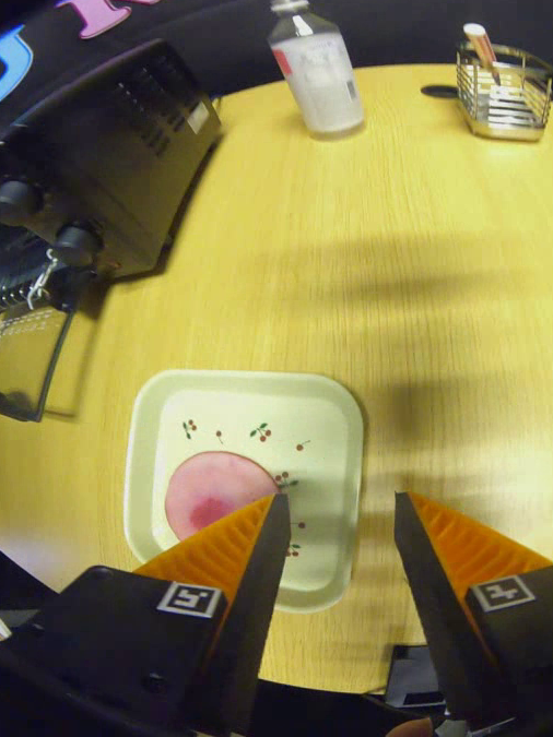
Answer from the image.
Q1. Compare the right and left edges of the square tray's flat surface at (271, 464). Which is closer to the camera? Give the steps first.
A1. Normal (right, down, forward): [-0.39, -0.22, -0.90]
Result: right

